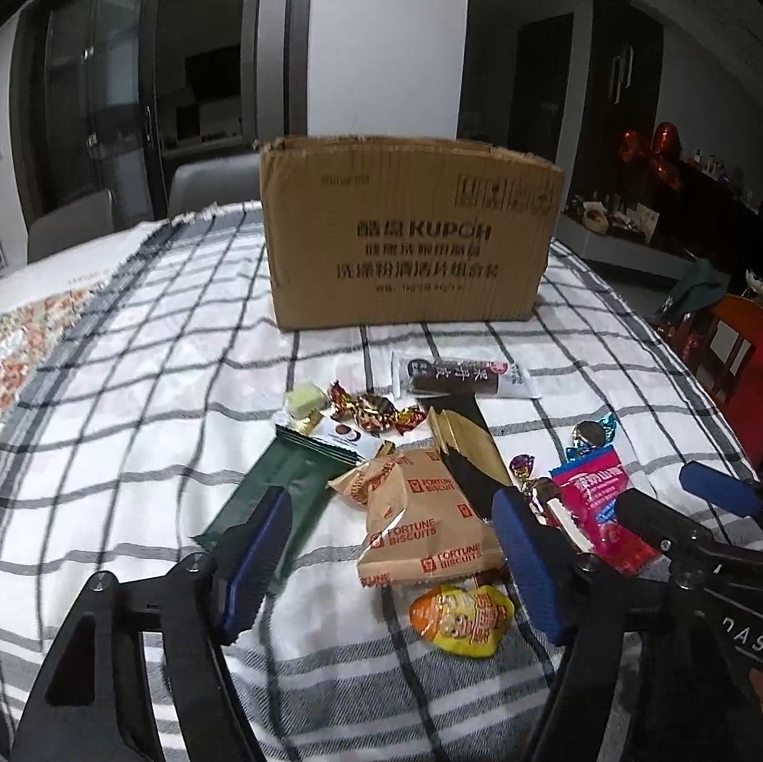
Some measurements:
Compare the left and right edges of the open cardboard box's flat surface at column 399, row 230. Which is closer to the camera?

The left edge

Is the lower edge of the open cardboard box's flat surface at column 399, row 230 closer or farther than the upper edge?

Farther

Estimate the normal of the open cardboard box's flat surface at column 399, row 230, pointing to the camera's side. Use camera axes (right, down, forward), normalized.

[0.14, 0.69, -0.71]

